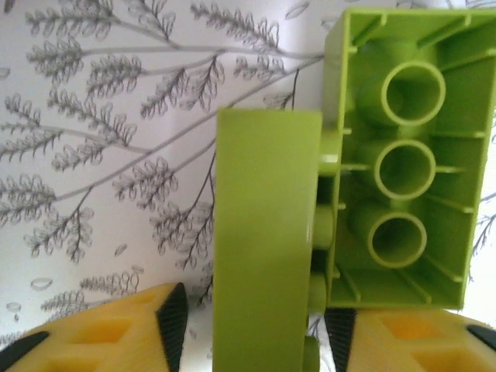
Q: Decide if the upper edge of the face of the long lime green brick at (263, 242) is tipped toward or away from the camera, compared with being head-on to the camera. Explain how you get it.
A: Normal (right, down, forward): x=-0.06, y=0.17, z=-0.98
Result: toward the camera
